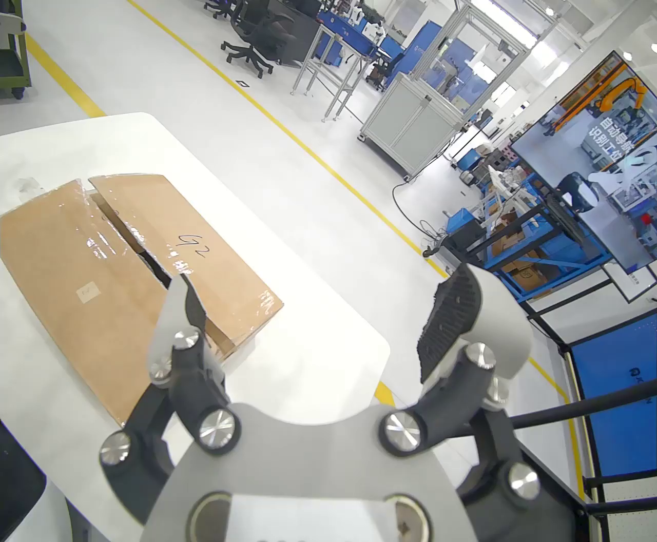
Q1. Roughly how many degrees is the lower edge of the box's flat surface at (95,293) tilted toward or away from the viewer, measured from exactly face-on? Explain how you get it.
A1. Normal (right, down, forward): x=0.42, y=-0.39, z=-0.82
Result: Toward by 20°.

